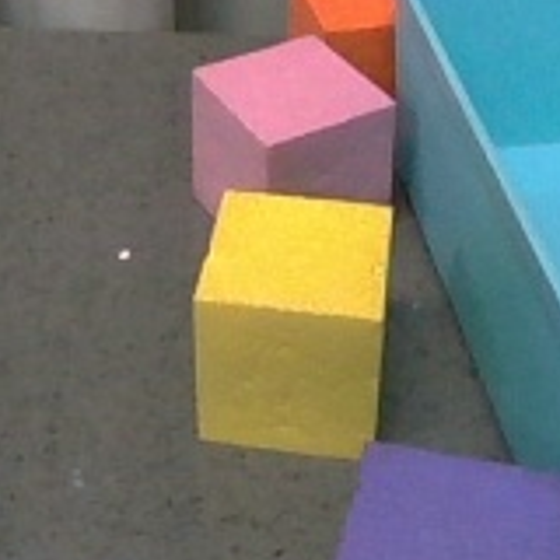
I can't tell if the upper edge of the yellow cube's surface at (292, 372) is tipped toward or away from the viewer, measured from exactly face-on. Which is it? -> Toward the viewer
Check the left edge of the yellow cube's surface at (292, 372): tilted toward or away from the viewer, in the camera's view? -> Away from the viewer
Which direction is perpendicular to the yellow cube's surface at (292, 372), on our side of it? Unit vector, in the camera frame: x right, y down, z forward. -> [-0.16, 0.67, -0.73]
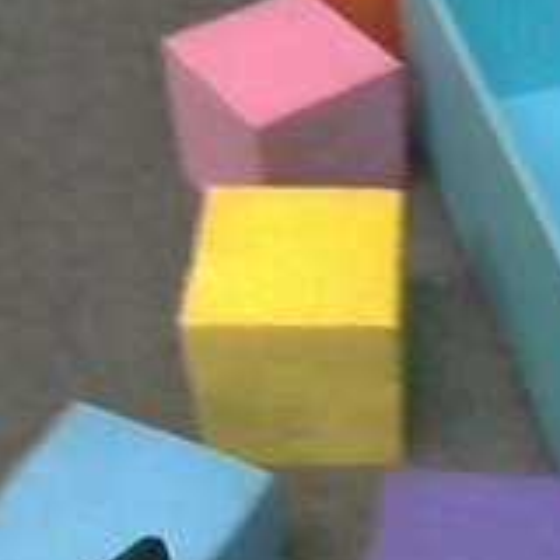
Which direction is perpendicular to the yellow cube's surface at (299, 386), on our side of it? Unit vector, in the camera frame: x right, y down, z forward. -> [-0.11, 0.71, -0.70]
